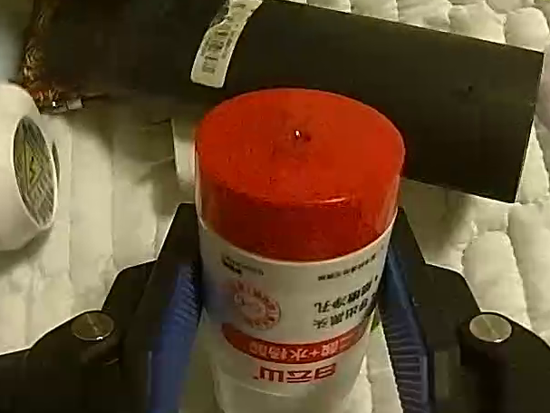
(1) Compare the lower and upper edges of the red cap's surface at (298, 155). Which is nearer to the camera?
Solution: The lower edge.
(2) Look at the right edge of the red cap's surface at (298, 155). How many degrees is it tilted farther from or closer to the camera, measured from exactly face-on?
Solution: 4° farther from the camera.
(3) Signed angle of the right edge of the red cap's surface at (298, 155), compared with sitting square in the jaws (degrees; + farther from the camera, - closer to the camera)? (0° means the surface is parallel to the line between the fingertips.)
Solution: 2
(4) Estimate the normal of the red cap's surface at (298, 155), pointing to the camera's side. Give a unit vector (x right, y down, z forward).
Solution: x=0.02, y=-0.73, z=-0.68
